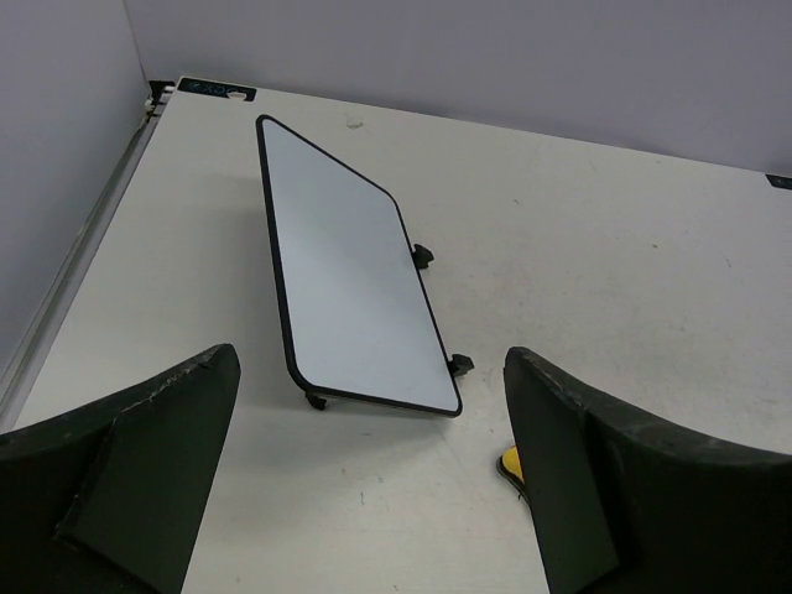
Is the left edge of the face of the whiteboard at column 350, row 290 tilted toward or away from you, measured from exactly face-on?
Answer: toward me
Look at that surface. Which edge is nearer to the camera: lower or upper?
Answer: the lower edge
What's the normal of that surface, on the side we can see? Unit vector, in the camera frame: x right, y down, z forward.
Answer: (0.73, -0.50, -0.46)
